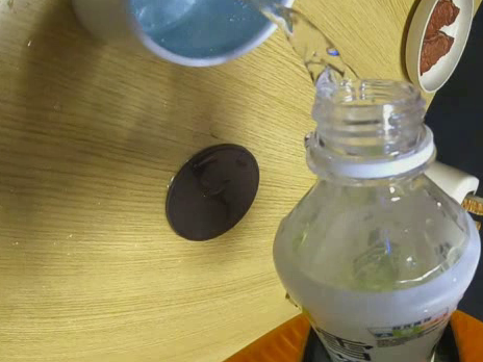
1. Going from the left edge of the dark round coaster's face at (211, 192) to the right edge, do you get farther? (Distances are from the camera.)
Yep
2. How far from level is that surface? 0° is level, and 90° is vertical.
2 degrees
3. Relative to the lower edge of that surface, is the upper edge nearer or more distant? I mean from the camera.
Nearer
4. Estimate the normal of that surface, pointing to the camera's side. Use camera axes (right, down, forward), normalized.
x=0.65, y=0.40, z=-0.65
